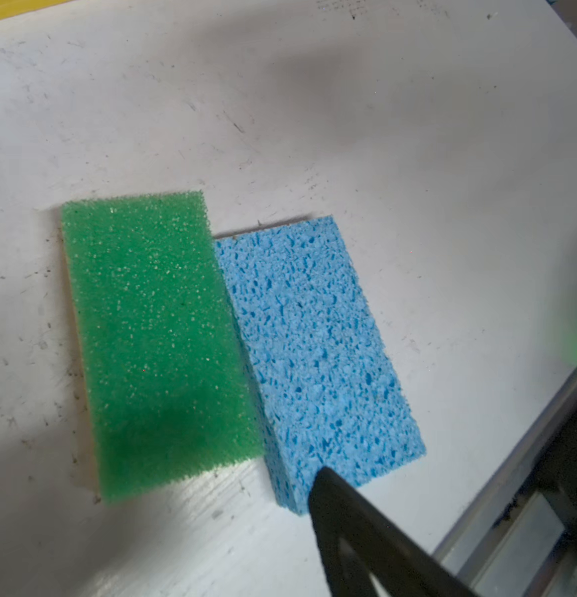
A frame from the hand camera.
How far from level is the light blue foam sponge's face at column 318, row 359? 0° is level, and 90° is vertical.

1 degree

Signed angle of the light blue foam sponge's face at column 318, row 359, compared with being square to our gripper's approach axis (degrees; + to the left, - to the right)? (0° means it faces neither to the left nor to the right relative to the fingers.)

-13

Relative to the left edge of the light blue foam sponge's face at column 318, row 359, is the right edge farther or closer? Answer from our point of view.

farther

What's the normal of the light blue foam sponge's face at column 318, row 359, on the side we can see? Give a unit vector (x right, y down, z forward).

(0.54, -0.24, -0.81)

